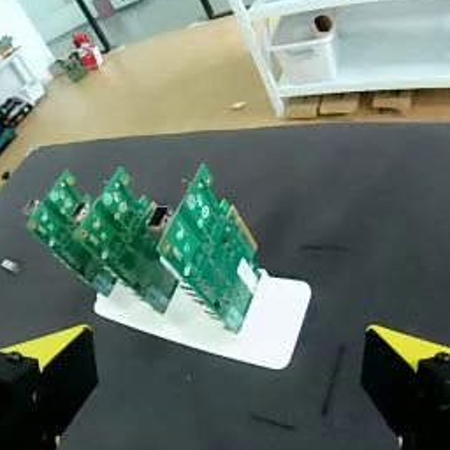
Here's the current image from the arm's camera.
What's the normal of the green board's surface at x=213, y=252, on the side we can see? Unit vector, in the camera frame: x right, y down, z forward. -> (0.85, 0.10, -0.52)
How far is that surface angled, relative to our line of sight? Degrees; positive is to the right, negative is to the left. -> 57
